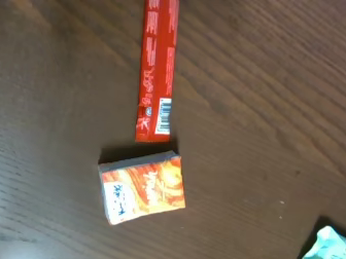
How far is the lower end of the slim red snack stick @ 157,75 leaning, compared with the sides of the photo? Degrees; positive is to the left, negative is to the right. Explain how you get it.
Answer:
Ends: lower 153,142; upper 161,0
Result: 3
